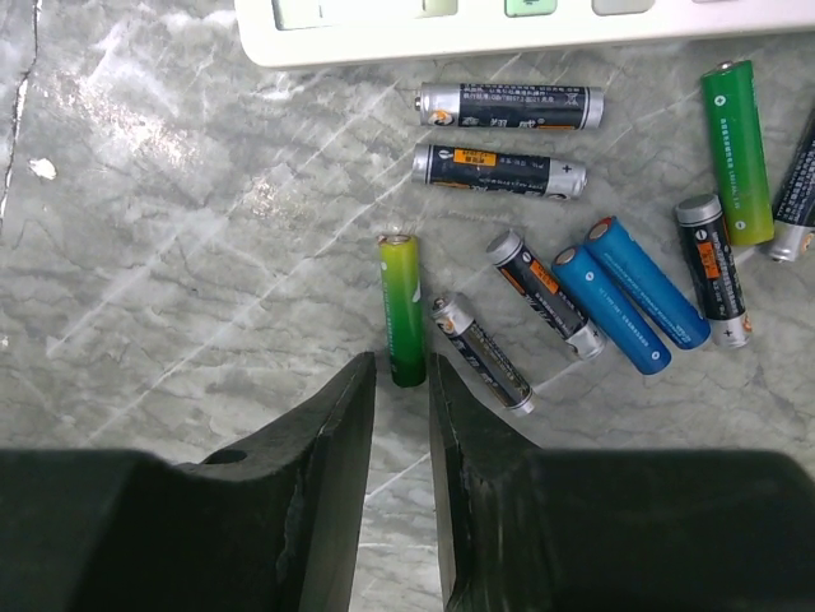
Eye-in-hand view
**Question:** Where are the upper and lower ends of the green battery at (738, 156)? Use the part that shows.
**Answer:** (724, 63) and (752, 244)

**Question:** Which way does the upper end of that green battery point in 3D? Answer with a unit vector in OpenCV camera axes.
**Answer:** [-0.35, -0.88, -0.31]

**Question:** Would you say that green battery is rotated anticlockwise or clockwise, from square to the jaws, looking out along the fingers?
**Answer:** anticlockwise

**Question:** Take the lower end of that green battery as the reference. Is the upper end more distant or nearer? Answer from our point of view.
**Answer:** nearer

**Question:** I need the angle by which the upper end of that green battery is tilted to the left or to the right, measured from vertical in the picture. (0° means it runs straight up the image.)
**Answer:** left by 9 deg

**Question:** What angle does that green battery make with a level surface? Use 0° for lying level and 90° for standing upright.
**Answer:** 2 deg

